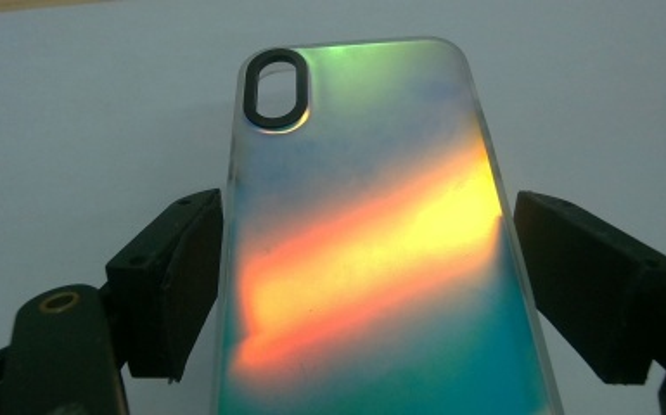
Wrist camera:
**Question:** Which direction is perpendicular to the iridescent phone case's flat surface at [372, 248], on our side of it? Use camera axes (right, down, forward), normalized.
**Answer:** [0.02, -0.39, -0.92]

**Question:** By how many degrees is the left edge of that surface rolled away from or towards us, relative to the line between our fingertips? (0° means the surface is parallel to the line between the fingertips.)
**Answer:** towards us by 1 degree

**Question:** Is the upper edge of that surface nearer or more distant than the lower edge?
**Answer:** more distant

